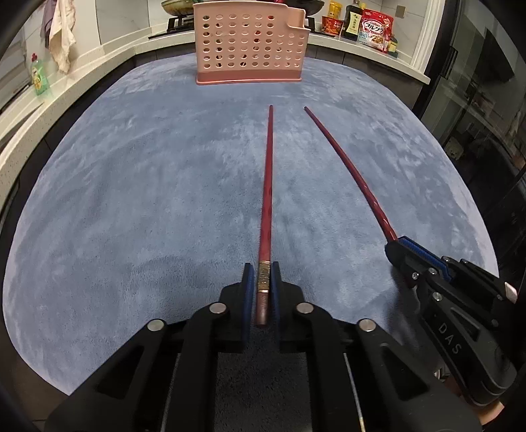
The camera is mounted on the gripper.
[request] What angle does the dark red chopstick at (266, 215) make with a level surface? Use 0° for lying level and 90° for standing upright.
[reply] 0 degrees
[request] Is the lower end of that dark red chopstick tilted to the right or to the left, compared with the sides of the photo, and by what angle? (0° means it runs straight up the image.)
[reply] 3 degrees left
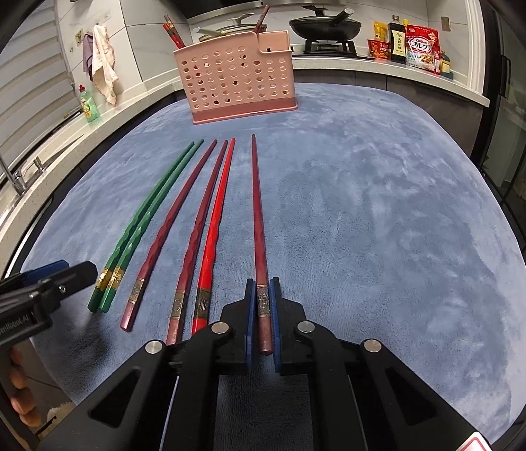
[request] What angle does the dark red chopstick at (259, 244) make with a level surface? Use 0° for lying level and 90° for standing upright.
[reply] 1 degree
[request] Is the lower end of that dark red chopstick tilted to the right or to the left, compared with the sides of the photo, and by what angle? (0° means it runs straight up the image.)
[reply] 3 degrees right
